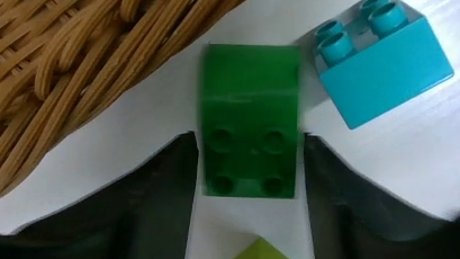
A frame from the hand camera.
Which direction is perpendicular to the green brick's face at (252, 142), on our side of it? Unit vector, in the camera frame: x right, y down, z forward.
x=-0.11, y=0.45, z=-0.89
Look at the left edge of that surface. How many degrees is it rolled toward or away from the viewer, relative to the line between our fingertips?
away from the viewer by 2°
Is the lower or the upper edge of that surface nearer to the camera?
the upper edge
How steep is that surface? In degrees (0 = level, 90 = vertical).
2°
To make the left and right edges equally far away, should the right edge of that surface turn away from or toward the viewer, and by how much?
turn it away from the viewer by 4°
